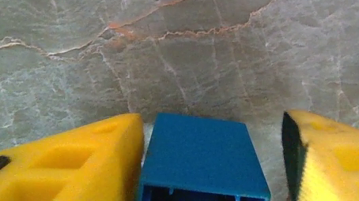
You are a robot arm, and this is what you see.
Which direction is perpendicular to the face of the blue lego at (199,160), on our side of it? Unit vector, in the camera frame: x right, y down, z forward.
(0.12, -0.92, -0.37)
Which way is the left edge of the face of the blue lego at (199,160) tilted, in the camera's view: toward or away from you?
toward
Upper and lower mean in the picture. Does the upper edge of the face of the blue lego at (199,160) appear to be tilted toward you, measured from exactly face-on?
no
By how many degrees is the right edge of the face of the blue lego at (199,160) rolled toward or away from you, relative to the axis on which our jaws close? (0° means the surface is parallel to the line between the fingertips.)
away by 9 degrees
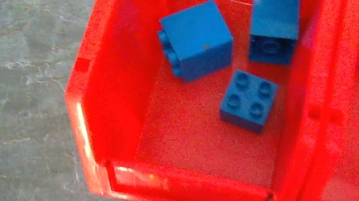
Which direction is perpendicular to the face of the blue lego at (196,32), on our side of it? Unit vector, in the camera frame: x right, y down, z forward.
(-0.14, -0.38, -0.92)
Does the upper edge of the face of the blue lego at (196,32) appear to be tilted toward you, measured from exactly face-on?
no
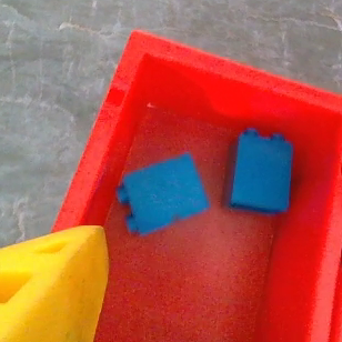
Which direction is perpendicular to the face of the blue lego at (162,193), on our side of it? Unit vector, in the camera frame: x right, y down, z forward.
(0.06, -0.12, -0.99)
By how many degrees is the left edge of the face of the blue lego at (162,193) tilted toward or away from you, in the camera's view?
toward by 2 degrees
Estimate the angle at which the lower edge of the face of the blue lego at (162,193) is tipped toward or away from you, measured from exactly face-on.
toward by 4 degrees
